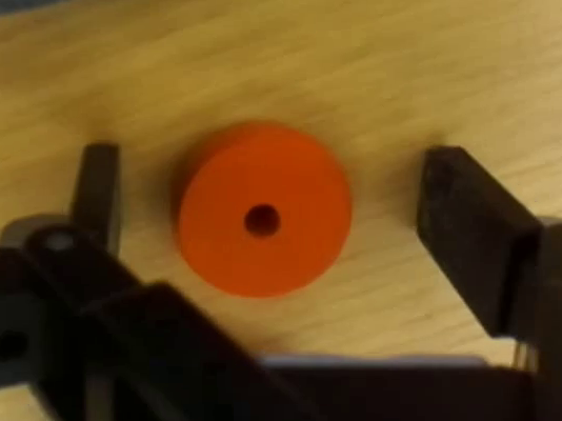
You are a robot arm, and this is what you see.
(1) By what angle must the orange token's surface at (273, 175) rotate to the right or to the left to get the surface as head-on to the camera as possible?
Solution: Turn it 12 degrees to the left.
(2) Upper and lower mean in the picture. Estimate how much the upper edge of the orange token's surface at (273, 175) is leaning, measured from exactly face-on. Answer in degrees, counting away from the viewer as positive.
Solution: -21
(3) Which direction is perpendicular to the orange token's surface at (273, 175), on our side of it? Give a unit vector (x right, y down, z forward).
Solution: (0.20, 0.38, -0.90)
